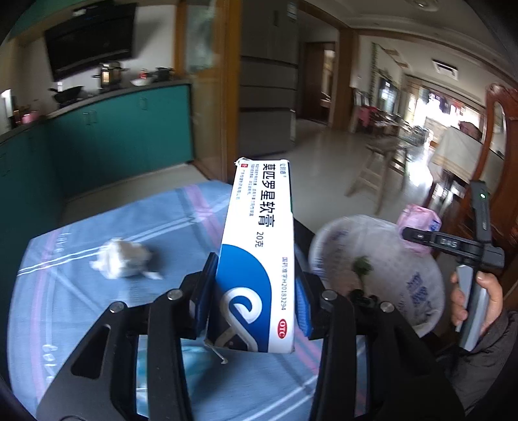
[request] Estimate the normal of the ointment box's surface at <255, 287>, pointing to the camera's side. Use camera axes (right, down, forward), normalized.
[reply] x=-0.01, y=-0.58, z=-0.82
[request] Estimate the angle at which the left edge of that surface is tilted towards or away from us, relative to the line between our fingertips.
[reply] away by 3 deg
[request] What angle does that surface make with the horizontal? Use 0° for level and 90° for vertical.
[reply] 20 deg
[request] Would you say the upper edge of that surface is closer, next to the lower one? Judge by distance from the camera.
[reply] nope
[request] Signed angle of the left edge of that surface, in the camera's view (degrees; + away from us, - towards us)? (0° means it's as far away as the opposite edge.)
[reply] 1
